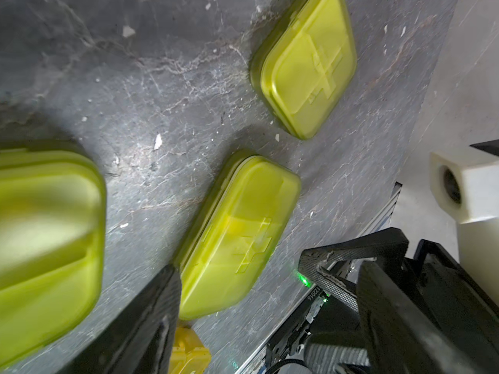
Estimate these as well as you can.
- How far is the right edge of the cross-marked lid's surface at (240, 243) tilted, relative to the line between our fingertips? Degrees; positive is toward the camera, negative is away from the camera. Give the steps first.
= Normal (right, down, forward): x=0.64, y=0.45, z=-0.62
Line between the fingertips: x=1.00, y=0.00, z=-0.07
Result: -43
